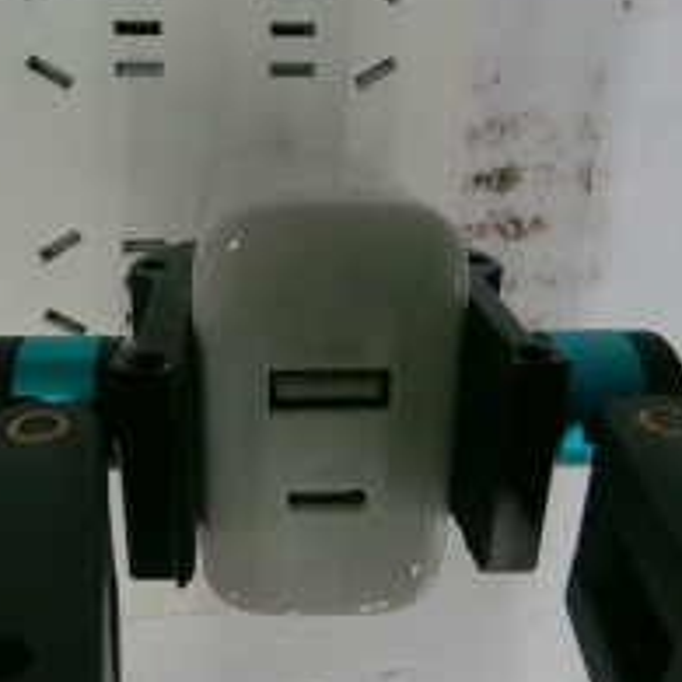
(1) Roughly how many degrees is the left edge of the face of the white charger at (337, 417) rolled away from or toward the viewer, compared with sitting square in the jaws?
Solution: toward by 2°
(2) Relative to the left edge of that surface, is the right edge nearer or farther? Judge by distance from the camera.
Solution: farther
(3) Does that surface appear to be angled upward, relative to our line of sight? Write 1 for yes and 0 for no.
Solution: 0
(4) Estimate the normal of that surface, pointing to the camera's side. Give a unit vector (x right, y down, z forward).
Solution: [0.17, 0.31, -0.94]
